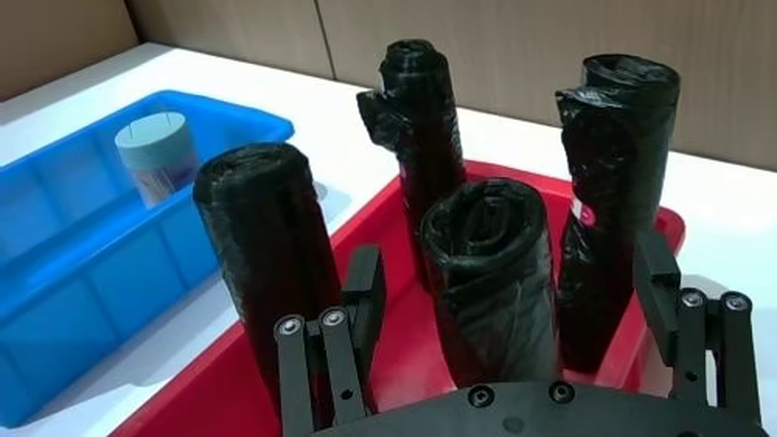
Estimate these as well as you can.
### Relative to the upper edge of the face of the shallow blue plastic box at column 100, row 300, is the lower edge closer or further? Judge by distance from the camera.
further

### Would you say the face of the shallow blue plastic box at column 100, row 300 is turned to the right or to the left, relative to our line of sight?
right

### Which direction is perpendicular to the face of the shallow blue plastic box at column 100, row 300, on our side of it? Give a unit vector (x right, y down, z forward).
x=0.78, y=0.31, z=-0.54

